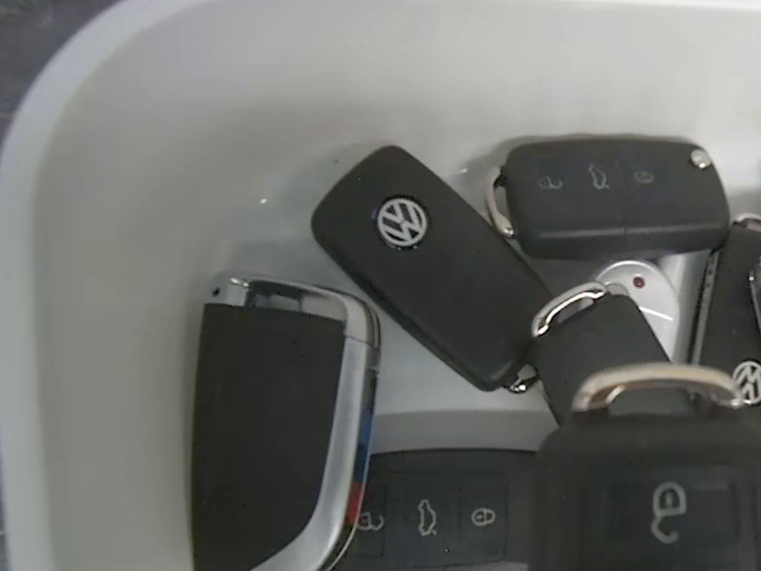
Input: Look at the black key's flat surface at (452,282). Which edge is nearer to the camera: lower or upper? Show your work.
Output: Normal (right, down, forward): (-0.07, -0.23, -0.97)
Result: lower
